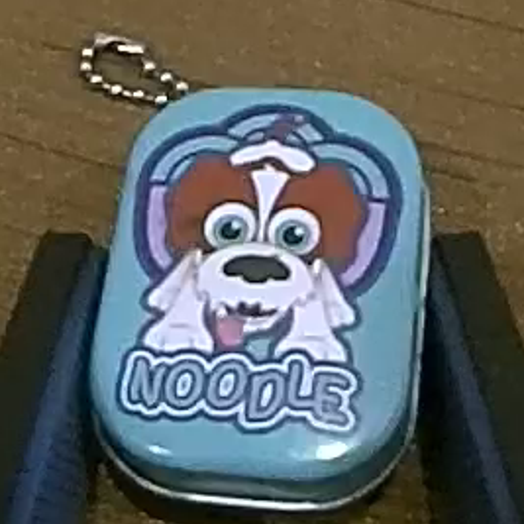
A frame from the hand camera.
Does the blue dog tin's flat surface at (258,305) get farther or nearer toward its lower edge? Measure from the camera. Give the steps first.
Normal (right, down, forward): [0.03, -0.41, -0.91]
Result: Nearer
